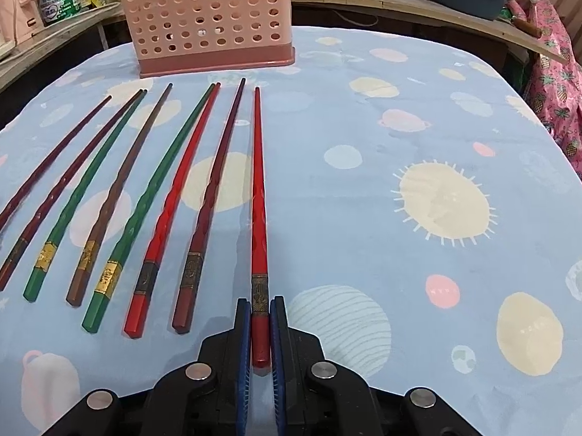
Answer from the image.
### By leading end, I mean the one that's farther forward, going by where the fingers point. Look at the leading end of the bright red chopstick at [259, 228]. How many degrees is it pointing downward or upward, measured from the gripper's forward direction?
upward by 32°

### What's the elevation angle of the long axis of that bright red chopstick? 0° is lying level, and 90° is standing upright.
4°

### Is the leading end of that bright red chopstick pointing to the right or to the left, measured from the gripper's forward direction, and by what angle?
to the left by 1°

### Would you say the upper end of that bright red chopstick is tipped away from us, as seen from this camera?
yep

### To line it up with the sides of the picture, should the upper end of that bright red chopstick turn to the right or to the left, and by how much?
turn it to the right by 1°

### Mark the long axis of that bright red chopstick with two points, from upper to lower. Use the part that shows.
[257, 87] and [261, 370]

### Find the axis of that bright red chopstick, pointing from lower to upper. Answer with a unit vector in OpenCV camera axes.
(-0.08, -0.71, 0.70)

